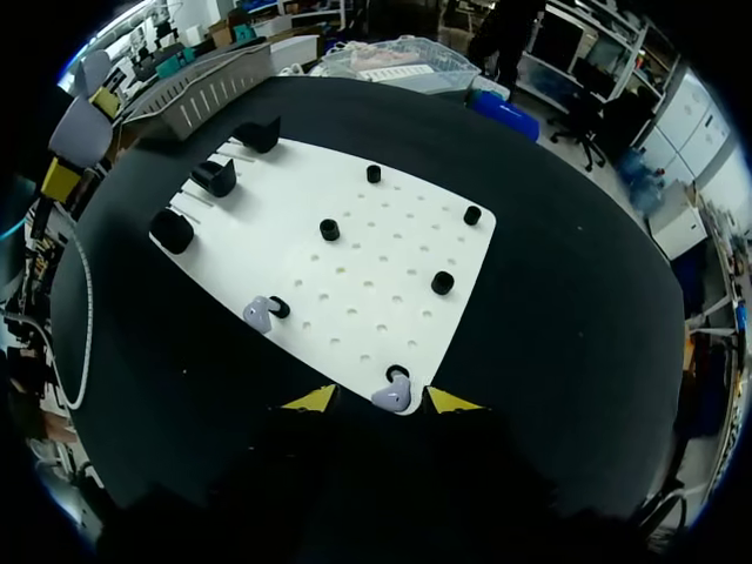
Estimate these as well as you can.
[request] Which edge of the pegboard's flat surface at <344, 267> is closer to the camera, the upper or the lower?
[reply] lower
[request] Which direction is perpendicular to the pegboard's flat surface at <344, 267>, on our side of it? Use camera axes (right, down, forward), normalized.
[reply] x=-0.01, y=-0.36, z=-0.93
